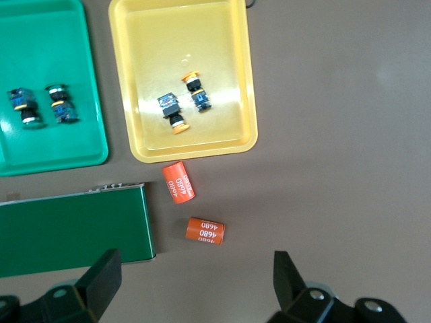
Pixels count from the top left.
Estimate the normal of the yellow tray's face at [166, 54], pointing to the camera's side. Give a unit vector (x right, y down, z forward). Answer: (0.02, 0.14, -0.99)
